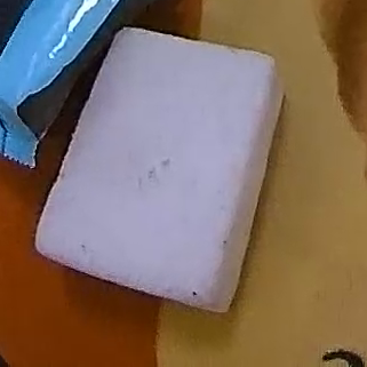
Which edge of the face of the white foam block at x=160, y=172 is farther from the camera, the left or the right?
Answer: left
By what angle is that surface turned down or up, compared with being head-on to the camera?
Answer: up by 16 degrees
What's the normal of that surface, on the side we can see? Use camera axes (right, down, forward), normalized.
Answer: x=-0.22, y=-0.25, z=-0.94
